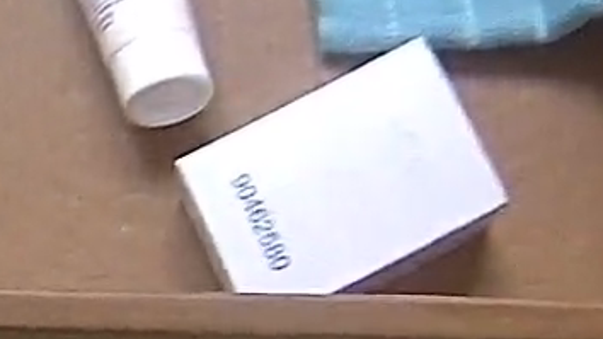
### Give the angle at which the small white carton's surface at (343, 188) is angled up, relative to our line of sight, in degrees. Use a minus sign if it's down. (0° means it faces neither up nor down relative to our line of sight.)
17

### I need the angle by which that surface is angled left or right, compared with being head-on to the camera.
2 degrees right.

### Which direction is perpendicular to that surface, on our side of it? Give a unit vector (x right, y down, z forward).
[0.00, -0.31, -0.95]

